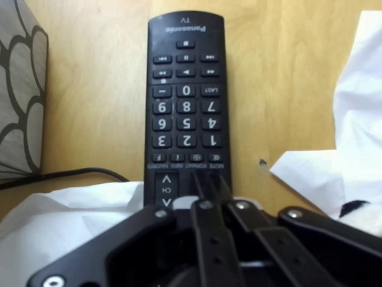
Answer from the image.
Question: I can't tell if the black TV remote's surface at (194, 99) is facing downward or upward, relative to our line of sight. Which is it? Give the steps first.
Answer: Normal (right, down, forward): (0.03, -0.31, -0.95)
Result: up

